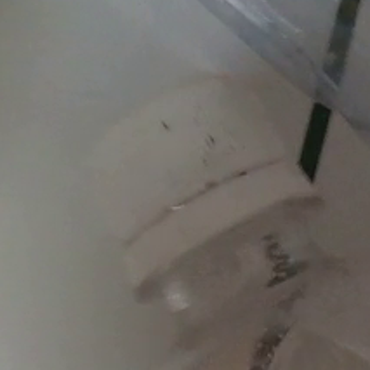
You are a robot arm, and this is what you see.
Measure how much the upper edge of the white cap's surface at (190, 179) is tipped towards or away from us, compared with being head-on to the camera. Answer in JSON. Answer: {"direction": "away", "degrees": 5}
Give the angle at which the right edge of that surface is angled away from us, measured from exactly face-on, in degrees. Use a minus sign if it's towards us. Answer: -2
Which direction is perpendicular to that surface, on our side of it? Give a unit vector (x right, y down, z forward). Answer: [-0.03, -0.08, -1.00]
